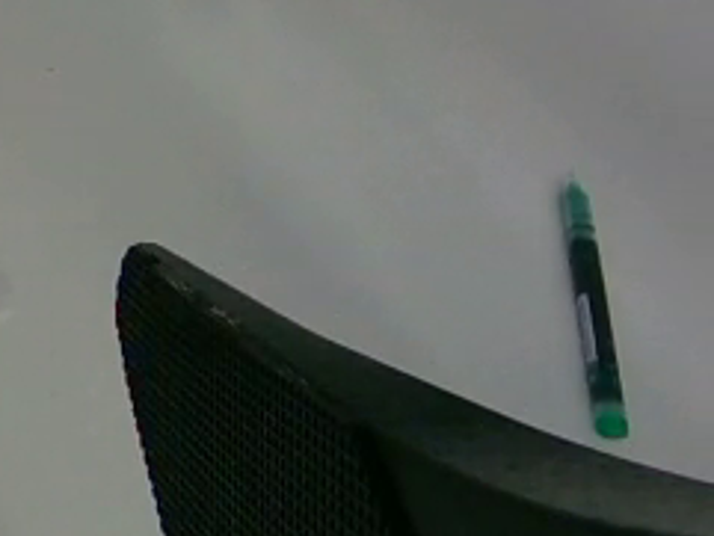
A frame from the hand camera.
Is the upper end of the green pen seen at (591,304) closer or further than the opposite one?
further
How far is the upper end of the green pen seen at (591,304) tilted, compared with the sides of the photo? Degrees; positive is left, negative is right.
9
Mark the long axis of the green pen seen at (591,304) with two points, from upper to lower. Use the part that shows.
(571,176) and (612,436)
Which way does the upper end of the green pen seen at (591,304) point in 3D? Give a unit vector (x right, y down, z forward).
[0.01, -0.80, 0.59]
